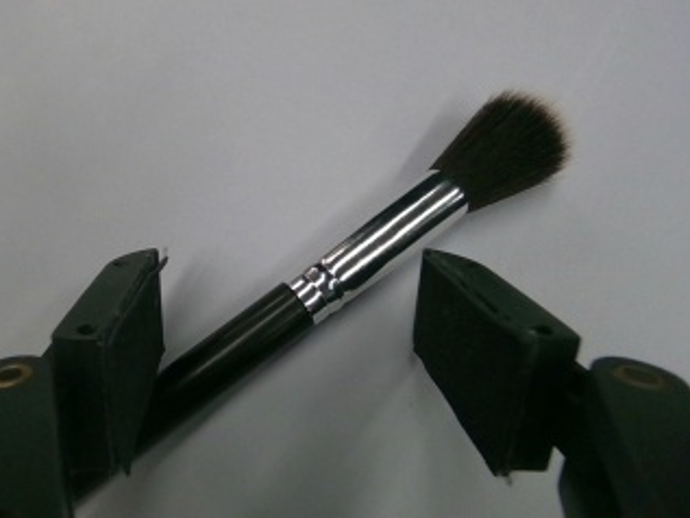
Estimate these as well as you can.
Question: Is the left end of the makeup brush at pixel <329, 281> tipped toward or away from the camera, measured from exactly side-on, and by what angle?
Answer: Toward by 18°

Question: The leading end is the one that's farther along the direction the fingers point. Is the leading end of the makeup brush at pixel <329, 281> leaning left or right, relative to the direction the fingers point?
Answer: Right

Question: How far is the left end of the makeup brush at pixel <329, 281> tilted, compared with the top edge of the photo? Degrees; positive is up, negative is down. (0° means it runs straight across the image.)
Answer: -36

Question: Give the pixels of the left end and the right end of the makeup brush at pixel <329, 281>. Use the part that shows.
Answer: <129, 427> and <555, 115>

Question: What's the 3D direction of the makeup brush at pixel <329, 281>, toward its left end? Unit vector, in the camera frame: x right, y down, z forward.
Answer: [-0.77, 0.57, -0.29]

